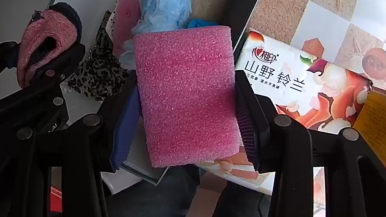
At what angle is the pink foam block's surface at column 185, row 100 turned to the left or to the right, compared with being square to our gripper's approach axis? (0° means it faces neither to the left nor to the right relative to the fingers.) 2 degrees to the right
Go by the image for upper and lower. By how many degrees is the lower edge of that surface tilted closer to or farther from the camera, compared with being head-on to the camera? 15 degrees farther from the camera
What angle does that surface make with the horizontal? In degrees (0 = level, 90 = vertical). 15 degrees
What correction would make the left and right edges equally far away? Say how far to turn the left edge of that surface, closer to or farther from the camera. Turn it 1 degree farther from the camera
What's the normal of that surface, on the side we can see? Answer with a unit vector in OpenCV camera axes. (0.05, 0.29, -0.96)
